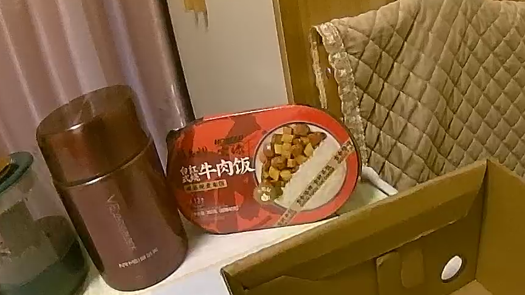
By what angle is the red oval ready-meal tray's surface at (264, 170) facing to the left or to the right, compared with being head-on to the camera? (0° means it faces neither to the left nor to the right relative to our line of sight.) 8 deg left
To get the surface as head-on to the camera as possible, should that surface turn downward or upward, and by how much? turn it 15 deg up
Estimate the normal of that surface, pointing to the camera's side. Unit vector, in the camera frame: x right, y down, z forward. x=-0.14, y=0.21, z=-0.97
